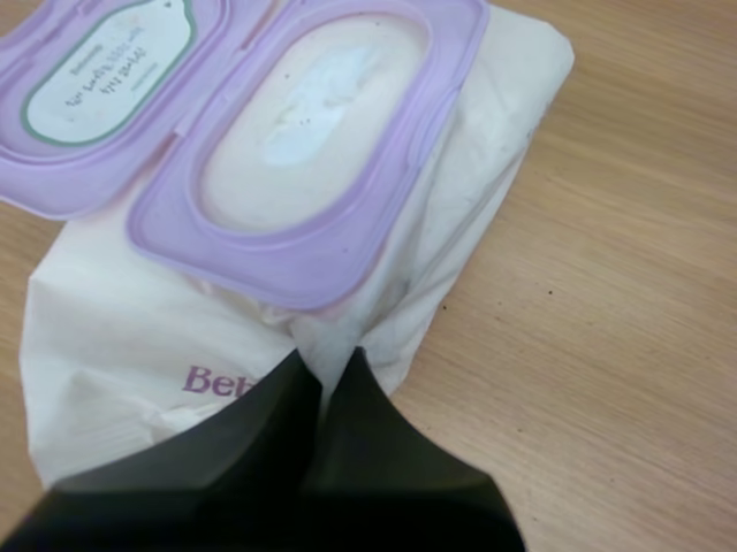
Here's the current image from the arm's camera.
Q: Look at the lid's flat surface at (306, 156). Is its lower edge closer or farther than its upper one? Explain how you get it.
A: Normal (right, down, forward): [0.04, -0.39, -0.92]
Result: Closer.
